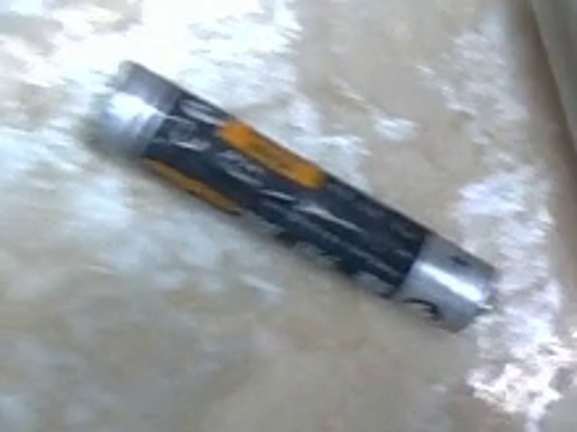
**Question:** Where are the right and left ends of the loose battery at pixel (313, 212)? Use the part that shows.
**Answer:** (490, 308) and (99, 95)

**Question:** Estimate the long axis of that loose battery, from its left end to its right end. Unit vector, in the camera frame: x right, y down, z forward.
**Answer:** x=0.87, y=0.49, z=0.05

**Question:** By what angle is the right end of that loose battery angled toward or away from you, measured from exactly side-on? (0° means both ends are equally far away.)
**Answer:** 4 degrees away

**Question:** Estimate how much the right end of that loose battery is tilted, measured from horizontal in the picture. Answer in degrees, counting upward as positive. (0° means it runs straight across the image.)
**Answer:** -29

